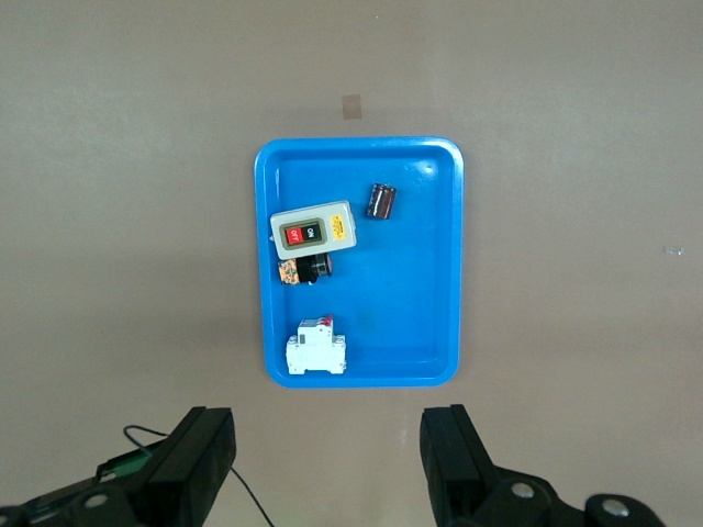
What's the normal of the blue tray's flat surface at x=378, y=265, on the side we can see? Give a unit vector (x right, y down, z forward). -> (-0.02, 0.17, -0.98)
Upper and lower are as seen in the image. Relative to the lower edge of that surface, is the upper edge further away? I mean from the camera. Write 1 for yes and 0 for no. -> 0
